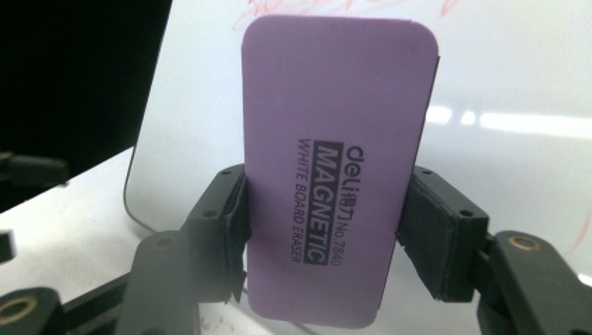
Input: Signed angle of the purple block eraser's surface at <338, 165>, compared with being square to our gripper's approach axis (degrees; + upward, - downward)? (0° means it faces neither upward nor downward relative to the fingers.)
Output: -2
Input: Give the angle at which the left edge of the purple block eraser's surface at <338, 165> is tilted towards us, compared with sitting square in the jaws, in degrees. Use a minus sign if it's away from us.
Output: -6
